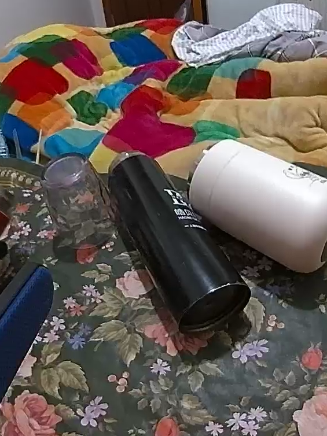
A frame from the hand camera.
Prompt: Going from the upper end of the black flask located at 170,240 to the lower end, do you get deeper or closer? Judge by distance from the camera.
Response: Closer.

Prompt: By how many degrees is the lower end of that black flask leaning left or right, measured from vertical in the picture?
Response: 30 degrees right.

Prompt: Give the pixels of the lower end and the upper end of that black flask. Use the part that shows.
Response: 221,325 and 122,153

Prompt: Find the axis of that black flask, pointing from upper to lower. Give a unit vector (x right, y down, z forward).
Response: x=0.36, y=0.63, z=-0.69

